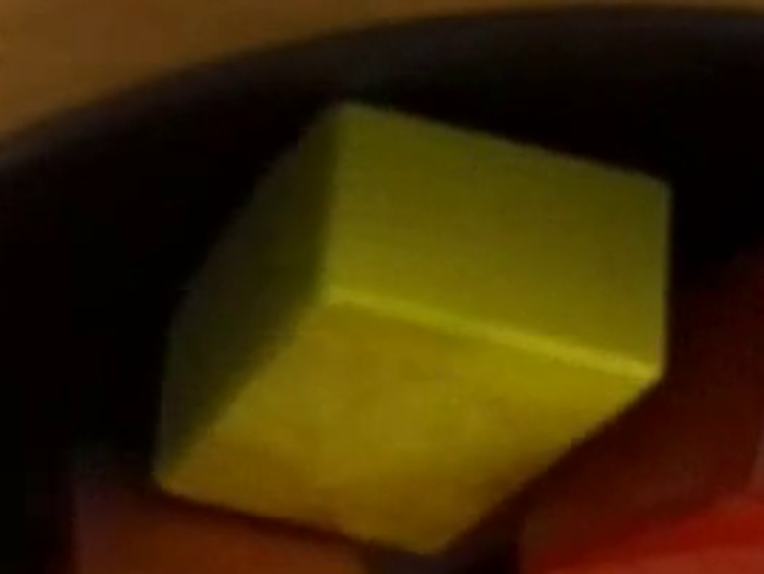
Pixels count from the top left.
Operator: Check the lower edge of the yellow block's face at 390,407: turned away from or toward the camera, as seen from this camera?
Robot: Away
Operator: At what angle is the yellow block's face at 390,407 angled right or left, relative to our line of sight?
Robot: 1 degree left
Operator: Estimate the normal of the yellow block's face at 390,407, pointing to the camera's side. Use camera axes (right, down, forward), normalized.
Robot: [0.00, 0.81, -0.59]
